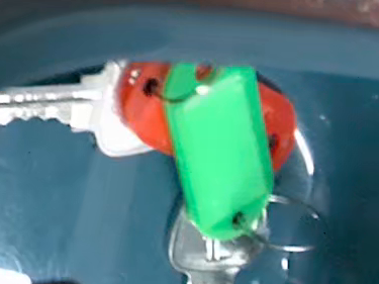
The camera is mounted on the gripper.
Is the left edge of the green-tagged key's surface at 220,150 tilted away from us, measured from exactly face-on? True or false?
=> false
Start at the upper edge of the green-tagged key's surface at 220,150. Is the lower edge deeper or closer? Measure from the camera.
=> deeper
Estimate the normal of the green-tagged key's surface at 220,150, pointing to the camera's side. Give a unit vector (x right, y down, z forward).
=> (0.52, 0.51, -0.69)
